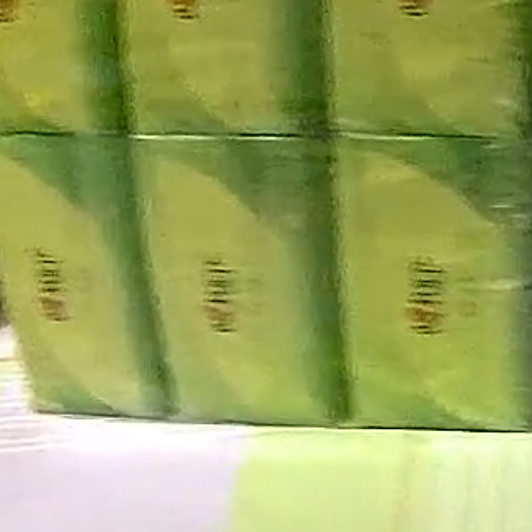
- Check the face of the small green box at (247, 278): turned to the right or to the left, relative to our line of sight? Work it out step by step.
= Normal (right, down, forward): [-0.29, 0.47, -0.83]
Result: to the left
